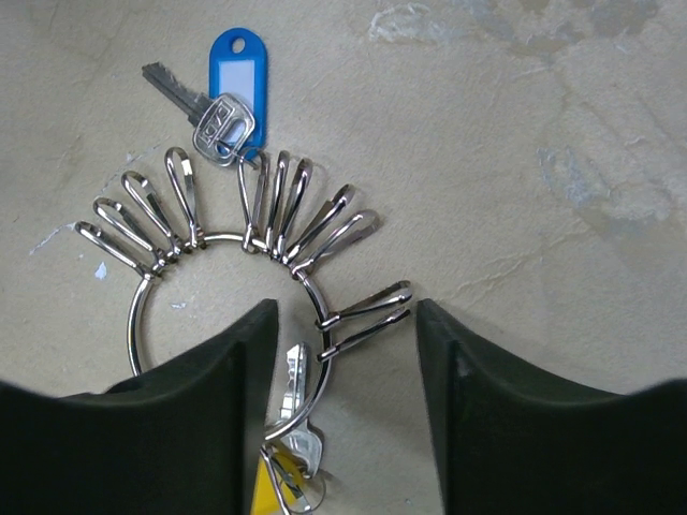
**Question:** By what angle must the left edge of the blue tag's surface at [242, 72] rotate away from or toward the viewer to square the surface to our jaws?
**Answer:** turn it toward the viewer by 10°

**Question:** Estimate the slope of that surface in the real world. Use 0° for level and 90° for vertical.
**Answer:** 1°

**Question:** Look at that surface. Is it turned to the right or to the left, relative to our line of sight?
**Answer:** to the left

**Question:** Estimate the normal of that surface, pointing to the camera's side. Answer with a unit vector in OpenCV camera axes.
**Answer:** x=-0.19, y=0.05, z=-0.98

